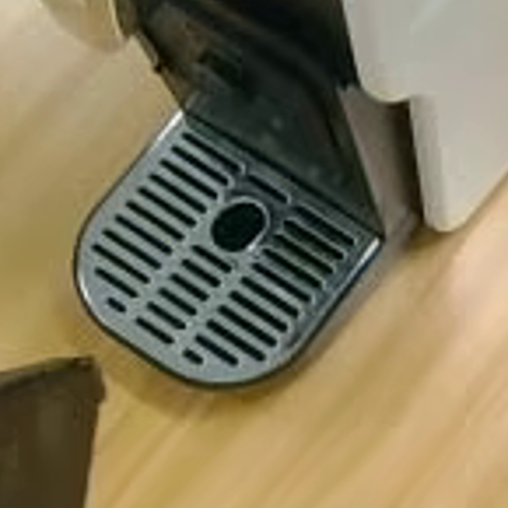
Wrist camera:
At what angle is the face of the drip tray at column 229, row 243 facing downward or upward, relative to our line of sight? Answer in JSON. {"direction": "up", "degrees": 23}
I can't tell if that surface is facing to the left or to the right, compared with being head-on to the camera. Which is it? Left
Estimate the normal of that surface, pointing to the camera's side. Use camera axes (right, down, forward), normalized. x=-0.19, y=-0.38, z=-0.91
